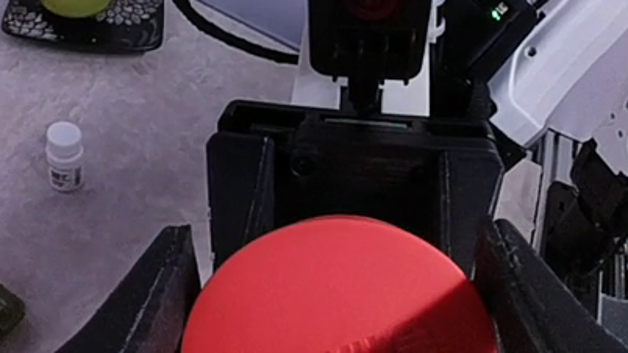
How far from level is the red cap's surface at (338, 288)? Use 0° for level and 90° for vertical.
35°

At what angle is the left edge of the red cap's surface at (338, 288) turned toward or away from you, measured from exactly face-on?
0°

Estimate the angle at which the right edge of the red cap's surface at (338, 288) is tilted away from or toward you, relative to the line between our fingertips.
0°

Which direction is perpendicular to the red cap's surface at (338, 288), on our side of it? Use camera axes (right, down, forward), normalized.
[-0.04, -0.21, -0.98]

